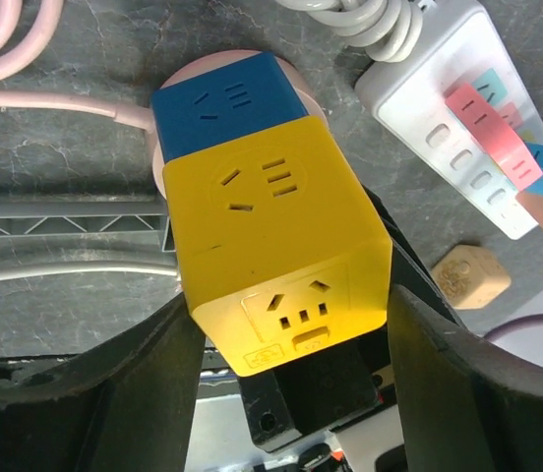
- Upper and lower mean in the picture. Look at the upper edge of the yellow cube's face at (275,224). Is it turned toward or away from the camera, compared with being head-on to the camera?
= away
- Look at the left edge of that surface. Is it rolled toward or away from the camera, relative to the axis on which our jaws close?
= away
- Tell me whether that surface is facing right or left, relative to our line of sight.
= left
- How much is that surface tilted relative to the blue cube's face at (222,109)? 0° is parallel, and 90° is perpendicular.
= 2 degrees
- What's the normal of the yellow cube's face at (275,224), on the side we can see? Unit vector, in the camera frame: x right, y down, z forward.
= [-0.20, -0.55, -0.81]
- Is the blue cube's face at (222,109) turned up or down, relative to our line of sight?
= up
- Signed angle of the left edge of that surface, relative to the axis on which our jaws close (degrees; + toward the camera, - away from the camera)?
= -8
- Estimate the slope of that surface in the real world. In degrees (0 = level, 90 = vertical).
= 89 degrees
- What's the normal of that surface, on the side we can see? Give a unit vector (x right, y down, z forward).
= [-0.20, -0.58, -0.79]
